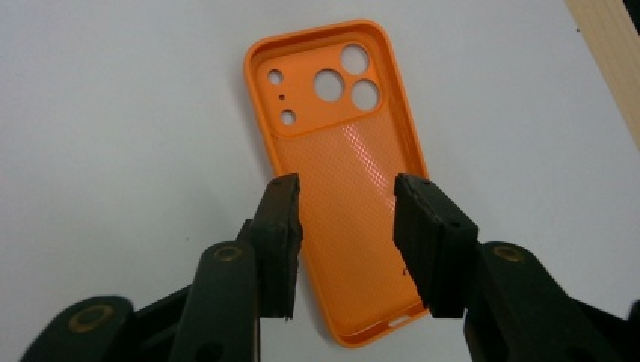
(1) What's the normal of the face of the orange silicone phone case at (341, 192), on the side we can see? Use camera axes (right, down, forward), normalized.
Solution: (0.26, -0.04, -0.96)
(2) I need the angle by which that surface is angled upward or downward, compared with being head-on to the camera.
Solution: 0°.
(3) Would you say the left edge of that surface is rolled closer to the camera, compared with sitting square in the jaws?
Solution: Yes.
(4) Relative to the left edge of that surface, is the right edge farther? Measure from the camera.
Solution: Yes.
